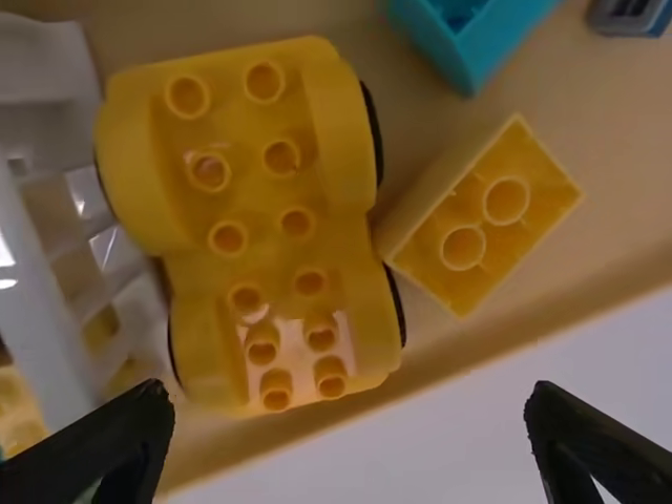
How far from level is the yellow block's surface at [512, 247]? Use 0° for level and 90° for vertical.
4 degrees

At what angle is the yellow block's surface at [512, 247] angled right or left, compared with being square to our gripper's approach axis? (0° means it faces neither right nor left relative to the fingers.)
8 degrees right

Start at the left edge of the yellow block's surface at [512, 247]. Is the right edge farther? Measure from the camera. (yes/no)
Yes

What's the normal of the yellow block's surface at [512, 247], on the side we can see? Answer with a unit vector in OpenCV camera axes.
[0.11, 0.28, -0.95]

